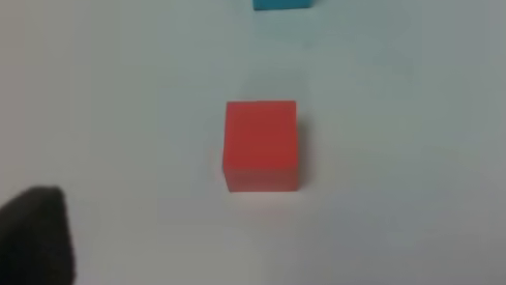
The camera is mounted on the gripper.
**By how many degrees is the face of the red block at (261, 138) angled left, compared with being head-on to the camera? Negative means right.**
5

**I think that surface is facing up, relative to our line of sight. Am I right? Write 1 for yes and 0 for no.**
1

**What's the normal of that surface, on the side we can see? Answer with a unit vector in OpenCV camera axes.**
[-0.10, -0.31, -0.95]

